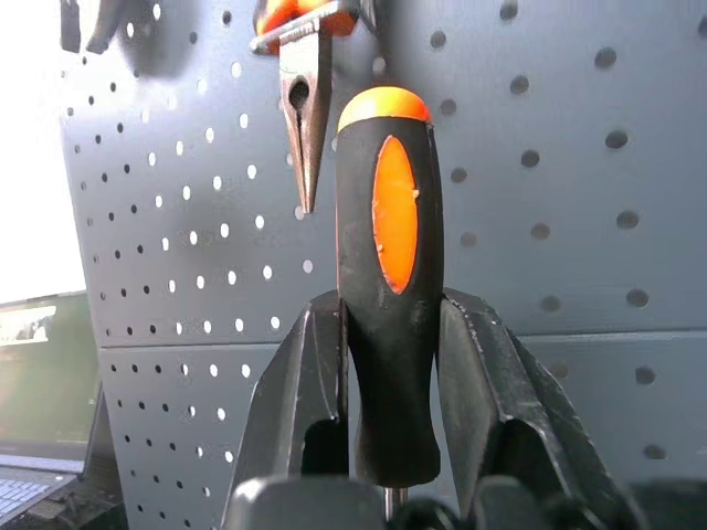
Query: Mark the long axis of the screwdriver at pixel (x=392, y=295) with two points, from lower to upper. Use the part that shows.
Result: (x=402, y=515) and (x=382, y=87)
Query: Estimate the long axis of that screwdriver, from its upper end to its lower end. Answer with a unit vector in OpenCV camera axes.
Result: [0.05, 1.00, 0.06]
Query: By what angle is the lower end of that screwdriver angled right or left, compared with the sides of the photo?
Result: right by 3°
